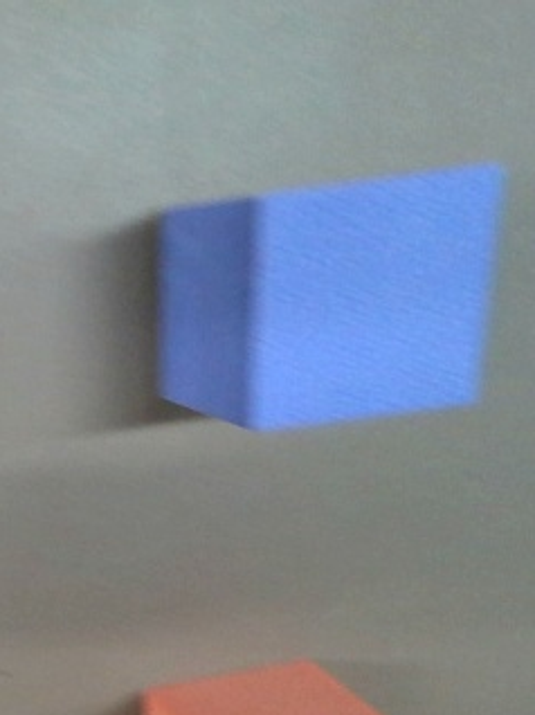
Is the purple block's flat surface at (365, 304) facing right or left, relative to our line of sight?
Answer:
Right.
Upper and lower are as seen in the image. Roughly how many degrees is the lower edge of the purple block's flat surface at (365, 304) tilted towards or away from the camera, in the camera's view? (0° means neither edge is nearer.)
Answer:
6° away from the camera.
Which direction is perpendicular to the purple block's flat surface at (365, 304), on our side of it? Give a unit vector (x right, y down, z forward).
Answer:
(0.47, 0.13, -0.87)
